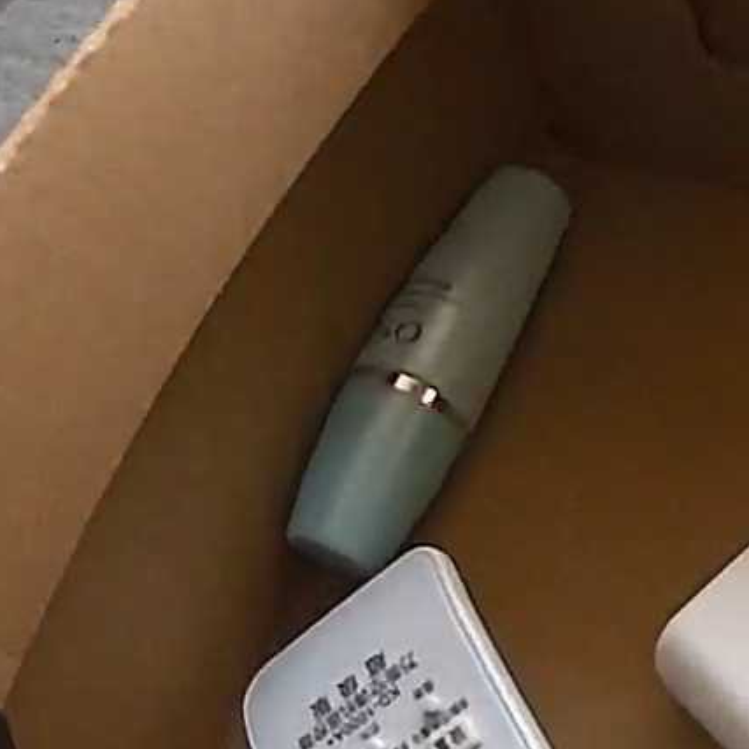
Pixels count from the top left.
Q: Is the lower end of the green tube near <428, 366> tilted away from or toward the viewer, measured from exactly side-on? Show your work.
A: Ends: lower <333, 569>; upper <535, 170>
Axis, upper to lower (right, down, forward): x=-0.43, y=0.84, z=-0.33
Result: toward
